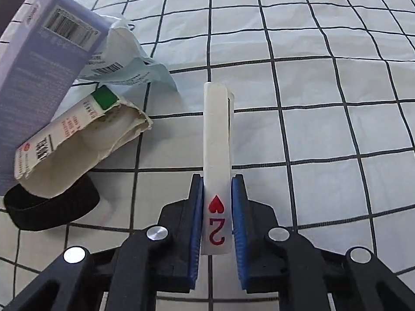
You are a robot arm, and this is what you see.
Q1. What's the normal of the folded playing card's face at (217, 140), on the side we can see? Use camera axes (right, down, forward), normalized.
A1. x=0.03, y=-0.31, z=-0.95

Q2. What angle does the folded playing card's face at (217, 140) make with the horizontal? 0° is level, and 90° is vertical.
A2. 11°

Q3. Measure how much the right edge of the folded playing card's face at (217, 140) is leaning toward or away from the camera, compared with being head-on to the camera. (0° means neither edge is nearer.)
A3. away by 4°

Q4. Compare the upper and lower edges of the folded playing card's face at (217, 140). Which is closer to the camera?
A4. lower

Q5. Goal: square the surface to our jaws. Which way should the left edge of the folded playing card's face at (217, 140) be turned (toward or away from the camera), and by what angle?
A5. turn it away from the camera by 3°

